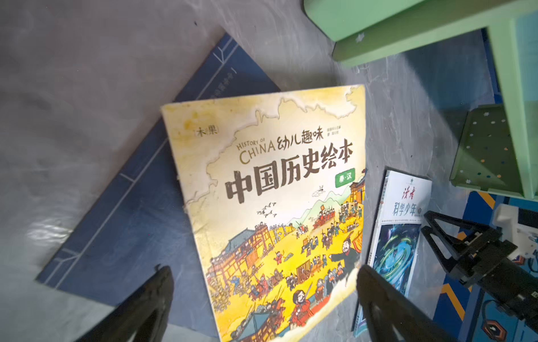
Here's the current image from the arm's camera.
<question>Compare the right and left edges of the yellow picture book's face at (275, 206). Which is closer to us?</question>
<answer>Left.</answer>
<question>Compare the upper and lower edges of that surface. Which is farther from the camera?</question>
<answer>Lower.</answer>
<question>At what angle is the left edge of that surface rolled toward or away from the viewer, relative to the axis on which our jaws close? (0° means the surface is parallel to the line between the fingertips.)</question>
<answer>Toward by 33°.</answer>
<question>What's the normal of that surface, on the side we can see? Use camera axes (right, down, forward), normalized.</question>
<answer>(0.55, 0.19, -0.82)</answer>
